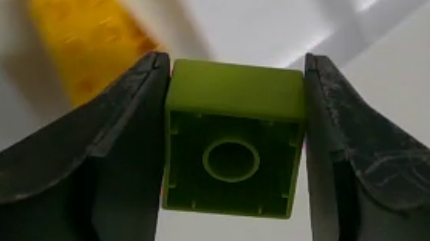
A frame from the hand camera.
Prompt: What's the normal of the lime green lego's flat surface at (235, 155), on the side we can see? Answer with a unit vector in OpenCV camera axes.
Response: x=-0.03, y=0.64, z=-0.76

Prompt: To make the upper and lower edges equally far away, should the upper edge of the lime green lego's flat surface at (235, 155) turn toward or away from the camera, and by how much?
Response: Turn it away from the camera by 43 deg.

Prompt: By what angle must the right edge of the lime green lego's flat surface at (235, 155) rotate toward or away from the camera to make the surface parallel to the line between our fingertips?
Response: Turn it toward the camera by 2 deg.

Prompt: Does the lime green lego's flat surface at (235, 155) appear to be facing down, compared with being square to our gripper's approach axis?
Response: No.

